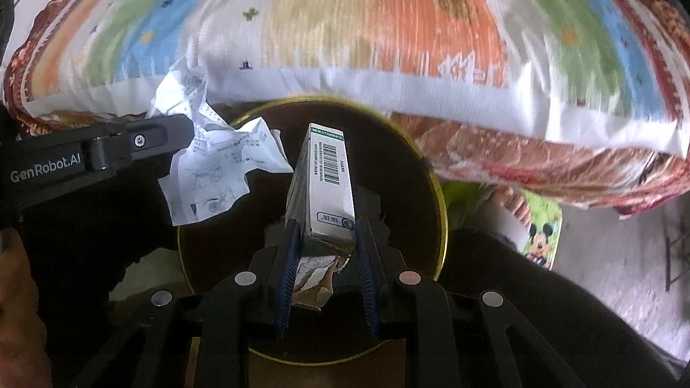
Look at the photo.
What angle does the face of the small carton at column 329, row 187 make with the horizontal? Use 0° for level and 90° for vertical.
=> 40°
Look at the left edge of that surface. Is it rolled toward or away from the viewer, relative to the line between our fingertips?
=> Toward the viewer
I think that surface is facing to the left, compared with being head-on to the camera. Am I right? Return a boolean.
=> False
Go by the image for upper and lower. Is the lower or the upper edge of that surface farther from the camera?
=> The upper edge
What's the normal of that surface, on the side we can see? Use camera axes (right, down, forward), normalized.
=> x=0.37, y=-0.65, z=-0.67
